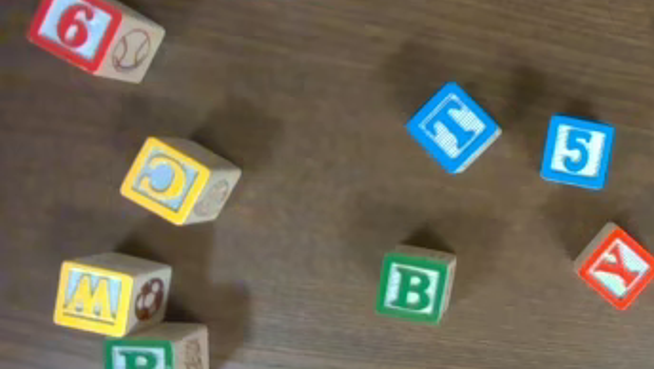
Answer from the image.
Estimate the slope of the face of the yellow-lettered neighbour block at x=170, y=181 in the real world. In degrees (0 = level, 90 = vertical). 0°
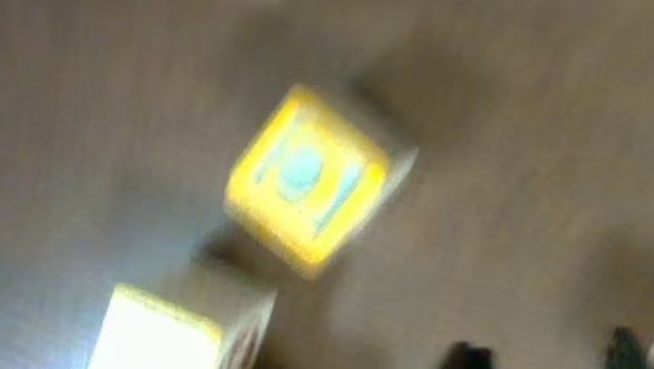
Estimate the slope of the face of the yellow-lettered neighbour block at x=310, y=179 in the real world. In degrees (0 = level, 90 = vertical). 1°
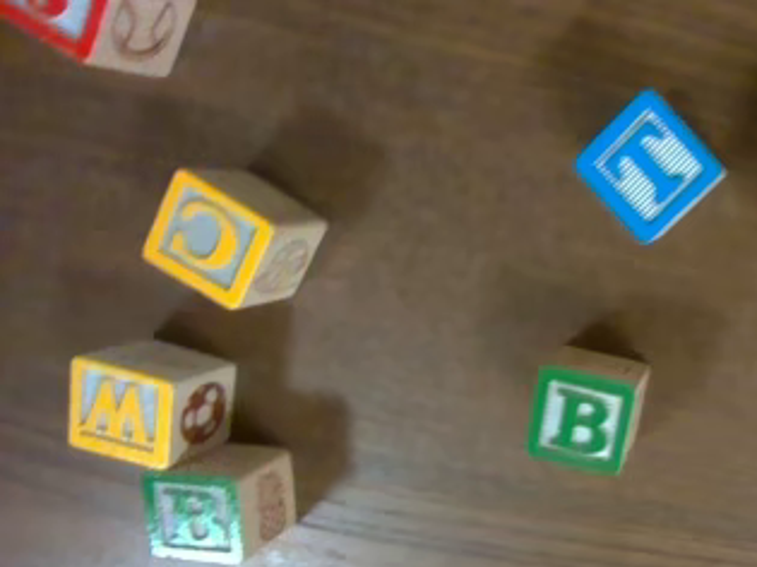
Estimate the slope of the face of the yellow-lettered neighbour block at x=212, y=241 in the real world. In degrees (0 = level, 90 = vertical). 0°
